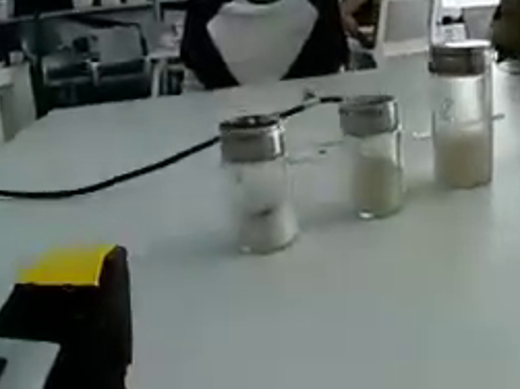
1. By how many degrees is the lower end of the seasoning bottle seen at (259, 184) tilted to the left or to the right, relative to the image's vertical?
10° right.
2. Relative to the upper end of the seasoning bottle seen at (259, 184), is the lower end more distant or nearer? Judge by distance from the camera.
More distant.
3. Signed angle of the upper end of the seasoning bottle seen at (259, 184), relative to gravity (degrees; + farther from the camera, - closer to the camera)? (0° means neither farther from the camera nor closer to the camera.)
2
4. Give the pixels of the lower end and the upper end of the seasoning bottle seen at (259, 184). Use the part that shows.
(272, 251) and (247, 117)
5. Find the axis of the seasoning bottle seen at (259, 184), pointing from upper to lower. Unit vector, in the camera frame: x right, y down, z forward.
x=0.16, y=0.92, z=0.35
